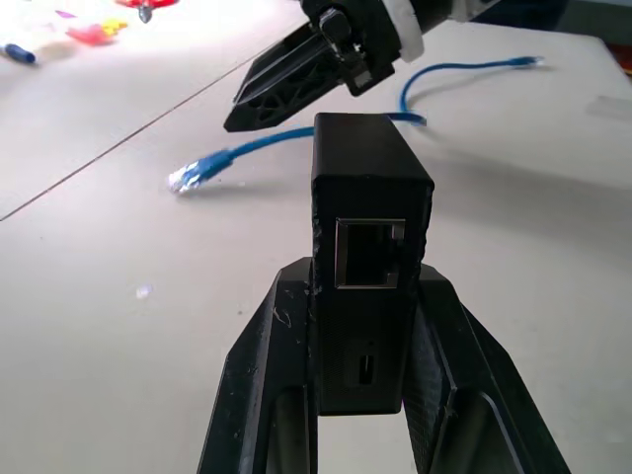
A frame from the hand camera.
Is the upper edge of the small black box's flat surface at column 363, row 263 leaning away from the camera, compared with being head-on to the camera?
No.

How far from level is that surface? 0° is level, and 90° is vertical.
63°.

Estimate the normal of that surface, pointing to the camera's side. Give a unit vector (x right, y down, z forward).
[0.02, 0.28, -0.96]

